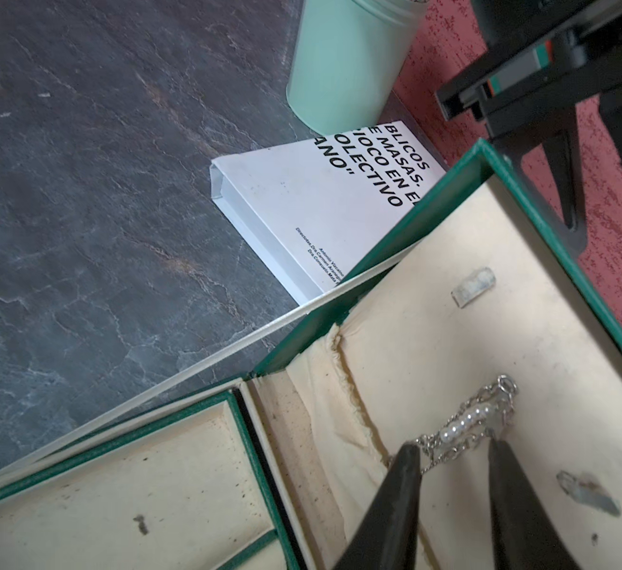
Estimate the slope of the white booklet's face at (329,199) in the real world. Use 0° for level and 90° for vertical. 1°
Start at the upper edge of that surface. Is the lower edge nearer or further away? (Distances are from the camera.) nearer
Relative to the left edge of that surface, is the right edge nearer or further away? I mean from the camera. further away
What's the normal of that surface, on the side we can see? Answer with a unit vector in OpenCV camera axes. (0.19, -0.49, -0.85)
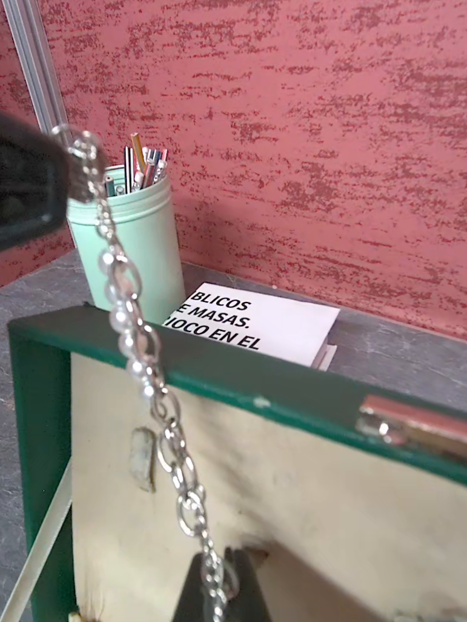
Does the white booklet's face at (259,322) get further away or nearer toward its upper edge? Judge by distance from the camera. further away
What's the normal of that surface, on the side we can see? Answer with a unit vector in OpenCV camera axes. (-0.10, -0.84, -0.54)
